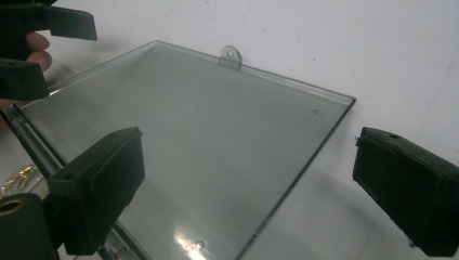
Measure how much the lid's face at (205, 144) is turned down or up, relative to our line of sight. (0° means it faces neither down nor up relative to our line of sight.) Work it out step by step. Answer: Normal (right, down, forward): x=-0.27, y=-0.54, z=-0.80
Result: Up by 32 degrees
